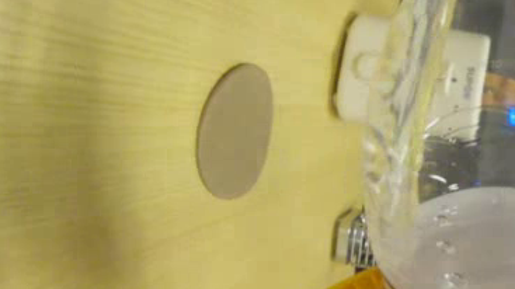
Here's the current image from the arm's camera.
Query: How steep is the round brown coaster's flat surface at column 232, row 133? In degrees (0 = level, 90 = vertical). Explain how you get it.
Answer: Normal (right, down, forward): x=0.83, y=0.16, z=-0.53
Up: x=0.83, y=0.16, z=-0.53
Result: 0°.
